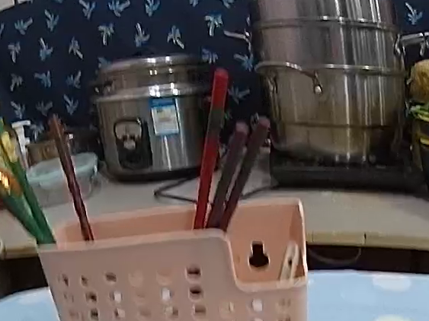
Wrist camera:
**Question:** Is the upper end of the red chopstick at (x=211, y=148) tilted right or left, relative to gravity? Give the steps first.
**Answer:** Ends: upper (x=223, y=68); lower (x=197, y=229)
Axis, lower to upper (right, down, forward): (0.17, -0.96, -0.23)
Up: (-0.12, -0.98, -0.17)
Result: right

